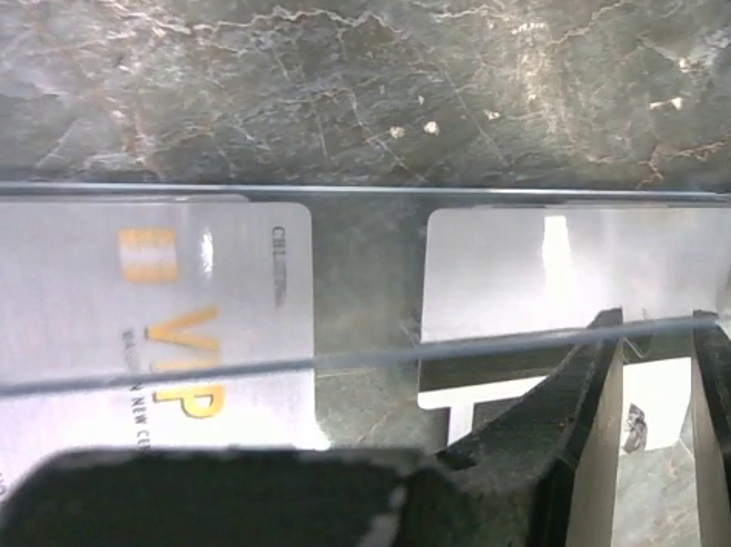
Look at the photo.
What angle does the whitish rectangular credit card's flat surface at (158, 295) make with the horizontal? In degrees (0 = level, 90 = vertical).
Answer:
7 degrees
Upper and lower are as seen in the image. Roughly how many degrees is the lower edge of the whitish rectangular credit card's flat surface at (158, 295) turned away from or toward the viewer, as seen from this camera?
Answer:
Away by 23 degrees
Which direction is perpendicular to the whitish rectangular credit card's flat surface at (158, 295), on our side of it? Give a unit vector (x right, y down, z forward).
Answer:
[0.11, 0.37, -0.92]
